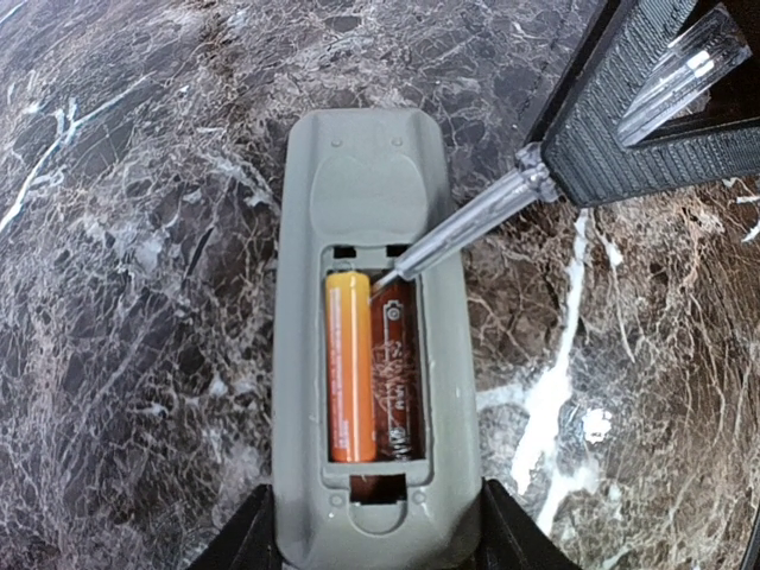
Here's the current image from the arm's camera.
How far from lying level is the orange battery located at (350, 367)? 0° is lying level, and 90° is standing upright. 3°
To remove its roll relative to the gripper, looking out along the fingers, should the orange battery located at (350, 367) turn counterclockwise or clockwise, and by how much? turn it 2° clockwise
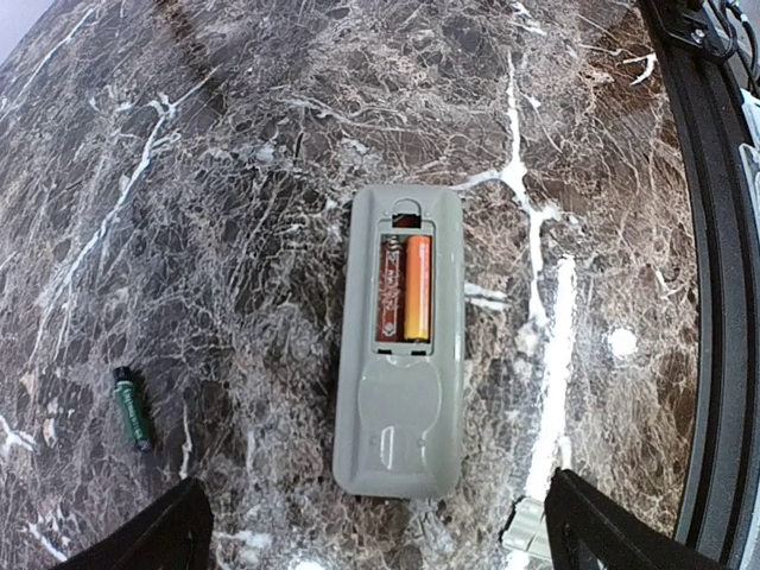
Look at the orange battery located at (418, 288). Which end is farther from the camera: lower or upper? upper
